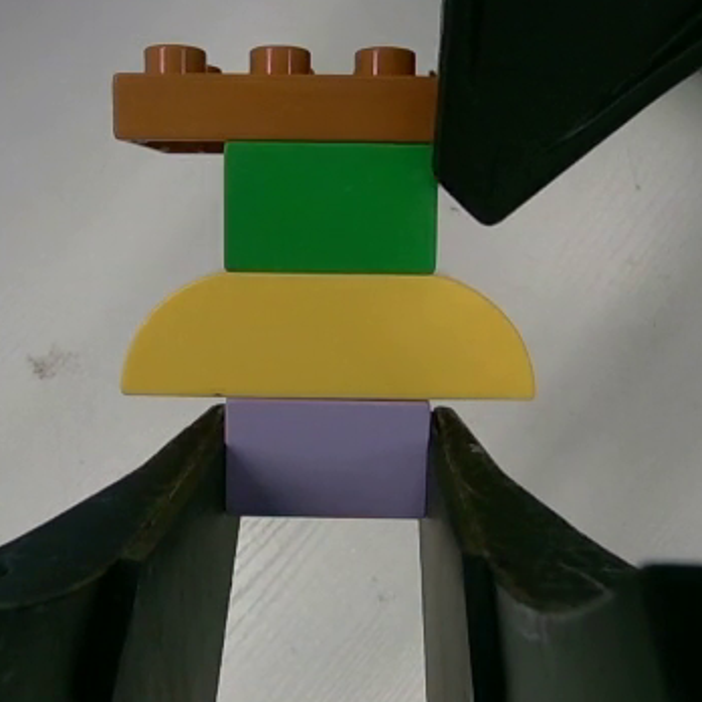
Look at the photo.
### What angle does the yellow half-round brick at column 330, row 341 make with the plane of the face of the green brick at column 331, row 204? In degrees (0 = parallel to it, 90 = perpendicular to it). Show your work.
Ends: right column 536, row 341; left column 122, row 340
Axis, left to right (right, down, forward): (1.00, 0.00, 0.01)
Other normal: (-0.01, 0.10, -1.00)
Result: 1 degree.

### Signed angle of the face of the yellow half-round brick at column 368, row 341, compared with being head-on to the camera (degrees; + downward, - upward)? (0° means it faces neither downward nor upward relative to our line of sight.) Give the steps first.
Normal (right, down, forward): (0.02, 0.17, -0.99)
Result: 9

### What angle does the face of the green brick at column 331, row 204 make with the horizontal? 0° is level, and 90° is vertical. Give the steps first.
Normal (right, down, forward): (-0.01, 0.10, -1.00)
Up: (-0.12, -0.26, -0.96)
Result: 22 degrees.

